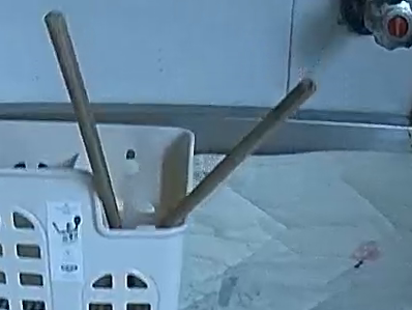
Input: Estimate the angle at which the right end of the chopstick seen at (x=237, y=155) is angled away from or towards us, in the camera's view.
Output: 37 degrees towards us
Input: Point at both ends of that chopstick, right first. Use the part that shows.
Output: (x=312, y=79) and (x=162, y=229)
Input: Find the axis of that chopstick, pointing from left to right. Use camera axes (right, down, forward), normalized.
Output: x=0.55, y=-0.57, z=-0.61
